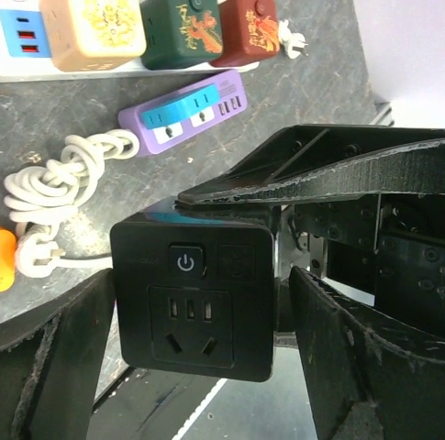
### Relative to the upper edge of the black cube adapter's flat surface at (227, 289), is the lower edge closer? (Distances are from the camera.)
no

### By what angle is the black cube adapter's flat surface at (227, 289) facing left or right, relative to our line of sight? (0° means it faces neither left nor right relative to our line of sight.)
11° left

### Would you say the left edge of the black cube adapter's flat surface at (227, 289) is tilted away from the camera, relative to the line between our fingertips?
yes

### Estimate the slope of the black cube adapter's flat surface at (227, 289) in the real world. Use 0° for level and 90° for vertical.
54°

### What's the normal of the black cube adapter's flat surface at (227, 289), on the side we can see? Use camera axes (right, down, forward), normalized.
x=-0.19, y=0.19, z=-0.96

